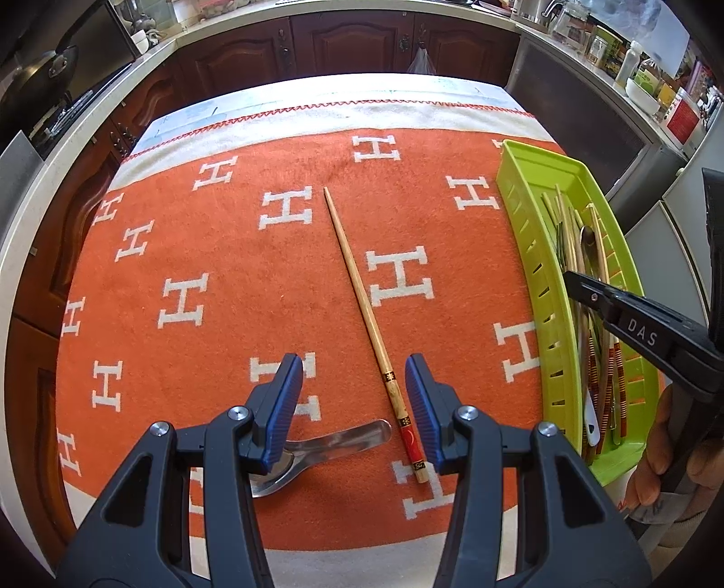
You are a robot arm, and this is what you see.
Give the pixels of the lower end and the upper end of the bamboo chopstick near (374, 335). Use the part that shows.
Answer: (423, 482) and (324, 186)
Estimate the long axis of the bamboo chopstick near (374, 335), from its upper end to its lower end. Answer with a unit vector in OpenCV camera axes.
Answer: [0.30, 0.88, -0.38]
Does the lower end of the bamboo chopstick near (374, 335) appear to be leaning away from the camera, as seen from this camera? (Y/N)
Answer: N
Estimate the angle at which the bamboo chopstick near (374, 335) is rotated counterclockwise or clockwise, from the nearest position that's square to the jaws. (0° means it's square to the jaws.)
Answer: Counterclockwise by 22°.
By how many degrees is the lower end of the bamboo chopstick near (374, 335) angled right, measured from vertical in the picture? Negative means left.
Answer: 19
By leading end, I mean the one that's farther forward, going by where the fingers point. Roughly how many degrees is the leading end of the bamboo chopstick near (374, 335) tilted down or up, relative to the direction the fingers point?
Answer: Up by 49°.
